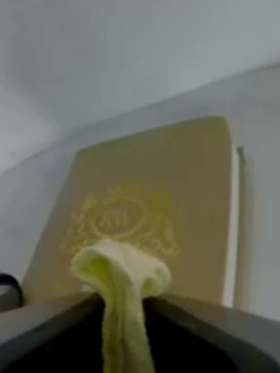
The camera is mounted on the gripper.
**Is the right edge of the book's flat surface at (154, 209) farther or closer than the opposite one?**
Closer.

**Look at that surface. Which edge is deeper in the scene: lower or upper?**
Upper.

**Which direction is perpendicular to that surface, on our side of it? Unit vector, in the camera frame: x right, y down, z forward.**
[-0.49, -0.52, -0.70]

